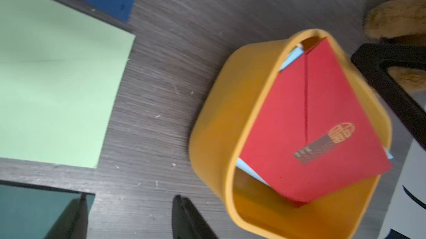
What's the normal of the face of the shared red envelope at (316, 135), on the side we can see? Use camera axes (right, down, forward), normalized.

x=0.41, y=0.58, z=-0.71

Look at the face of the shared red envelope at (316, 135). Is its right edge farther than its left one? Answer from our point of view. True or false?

True.

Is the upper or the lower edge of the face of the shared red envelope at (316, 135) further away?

Lower.

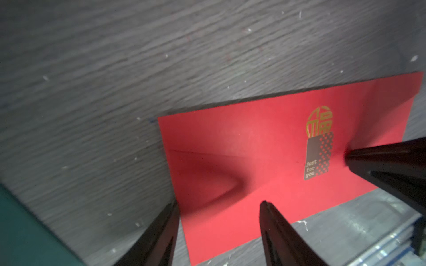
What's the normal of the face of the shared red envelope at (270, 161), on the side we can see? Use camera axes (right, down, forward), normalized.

x=0.25, y=0.31, z=-0.92

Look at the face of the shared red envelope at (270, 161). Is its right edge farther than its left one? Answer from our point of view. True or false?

True.

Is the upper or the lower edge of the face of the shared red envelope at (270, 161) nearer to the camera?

Upper.

